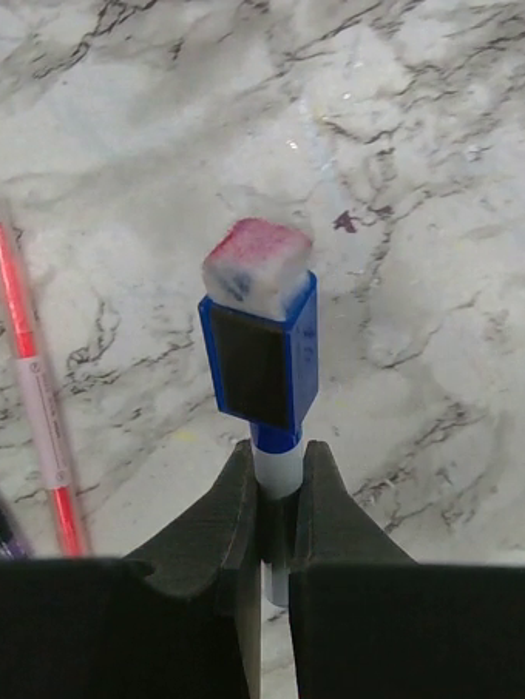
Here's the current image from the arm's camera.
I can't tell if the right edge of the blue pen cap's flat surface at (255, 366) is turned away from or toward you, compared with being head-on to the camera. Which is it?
Toward
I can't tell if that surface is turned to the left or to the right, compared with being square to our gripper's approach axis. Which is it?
Left
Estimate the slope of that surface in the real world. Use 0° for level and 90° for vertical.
49 degrees
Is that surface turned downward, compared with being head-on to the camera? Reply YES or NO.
YES
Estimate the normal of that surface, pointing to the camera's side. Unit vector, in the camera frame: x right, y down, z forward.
x=-0.31, y=0.69, z=-0.65
